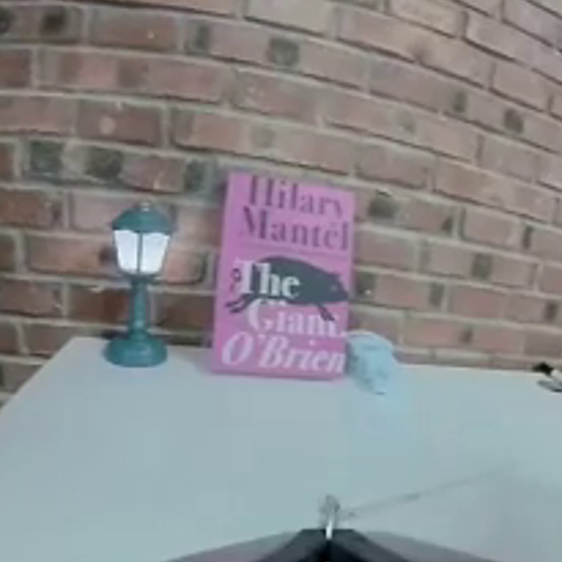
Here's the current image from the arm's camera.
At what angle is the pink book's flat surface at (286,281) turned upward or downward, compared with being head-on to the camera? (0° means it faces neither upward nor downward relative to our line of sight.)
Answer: up by 8 degrees
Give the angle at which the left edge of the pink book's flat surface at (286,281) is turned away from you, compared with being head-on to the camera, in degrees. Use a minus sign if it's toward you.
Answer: -12
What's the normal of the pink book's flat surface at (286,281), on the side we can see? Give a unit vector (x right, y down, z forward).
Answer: [0.19, -0.13, -0.97]
